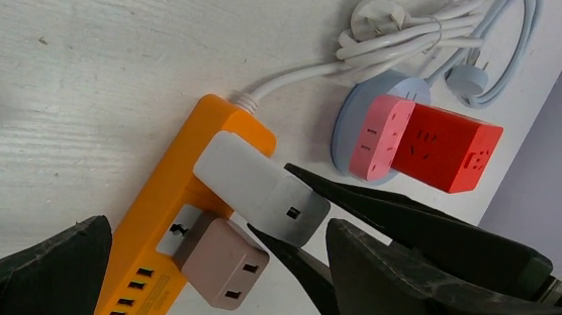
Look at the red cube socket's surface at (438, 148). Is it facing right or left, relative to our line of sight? left
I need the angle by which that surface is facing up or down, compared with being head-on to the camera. 0°
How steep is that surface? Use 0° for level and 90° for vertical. 87°
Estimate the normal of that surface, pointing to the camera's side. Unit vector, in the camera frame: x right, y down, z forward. [-0.66, 0.03, -0.75]
